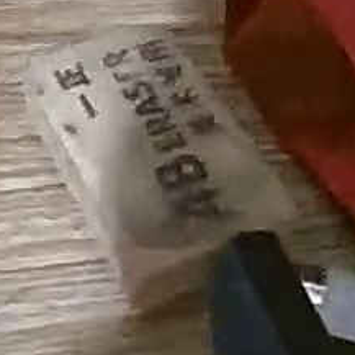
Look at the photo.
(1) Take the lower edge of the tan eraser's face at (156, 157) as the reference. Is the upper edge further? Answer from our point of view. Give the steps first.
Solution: Normal (right, down, forward): x=0.21, y=-0.53, z=-0.82
Result: yes
